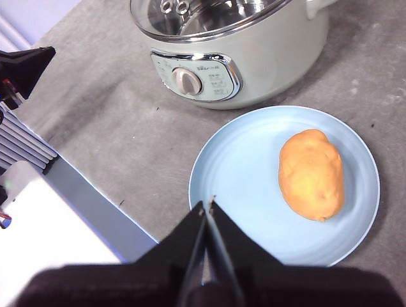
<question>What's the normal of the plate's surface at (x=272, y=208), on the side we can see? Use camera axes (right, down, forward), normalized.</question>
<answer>x=-0.35, y=-0.46, z=-0.82</answer>
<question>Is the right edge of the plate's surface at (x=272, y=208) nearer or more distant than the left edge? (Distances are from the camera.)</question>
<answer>nearer</answer>
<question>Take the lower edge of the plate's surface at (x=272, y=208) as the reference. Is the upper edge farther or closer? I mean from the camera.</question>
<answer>farther</answer>
